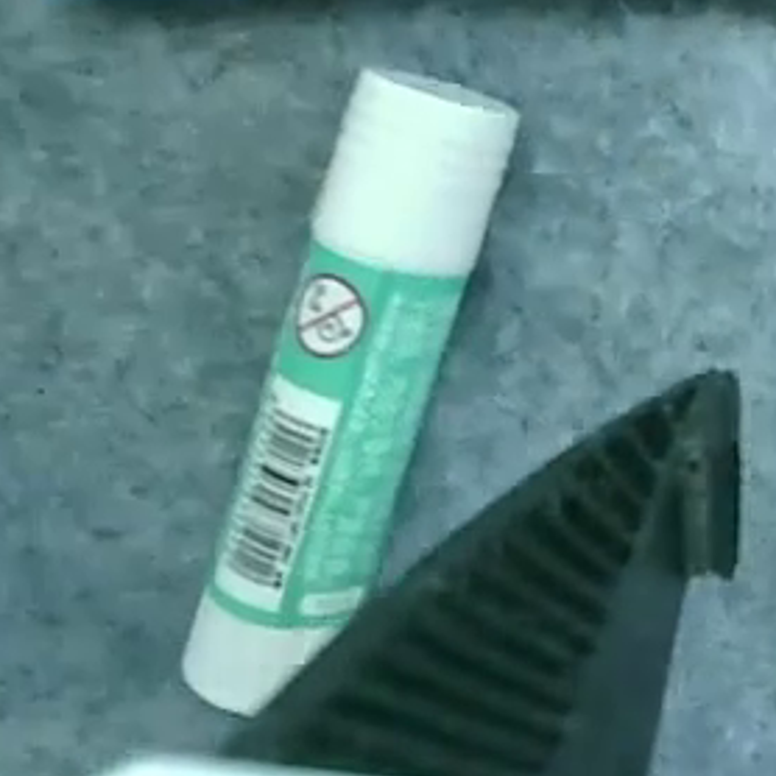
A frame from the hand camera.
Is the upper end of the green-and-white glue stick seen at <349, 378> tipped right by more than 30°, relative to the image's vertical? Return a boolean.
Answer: False
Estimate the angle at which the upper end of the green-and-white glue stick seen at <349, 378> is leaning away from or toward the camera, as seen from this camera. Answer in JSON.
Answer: {"direction": "toward", "degrees": 19}
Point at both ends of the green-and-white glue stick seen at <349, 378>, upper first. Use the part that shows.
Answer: <442, 80> and <245, 715>
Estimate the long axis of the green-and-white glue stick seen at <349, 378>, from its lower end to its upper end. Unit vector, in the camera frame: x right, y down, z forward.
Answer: x=0.25, y=-0.92, z=-0.31
